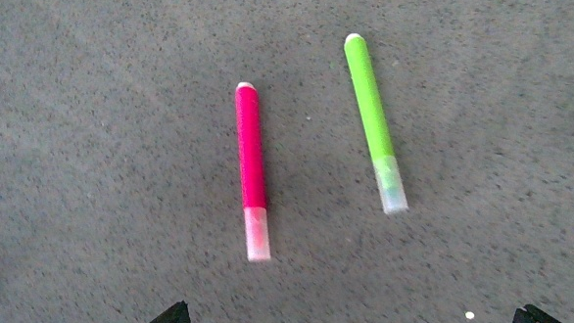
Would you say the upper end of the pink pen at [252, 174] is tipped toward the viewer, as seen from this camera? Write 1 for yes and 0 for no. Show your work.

Ends: upper [245, 82]; lower [259, 260]
Axis, lower to upper (right, down, forward): (-0.09, -0.92, 0.38)
Result: 0

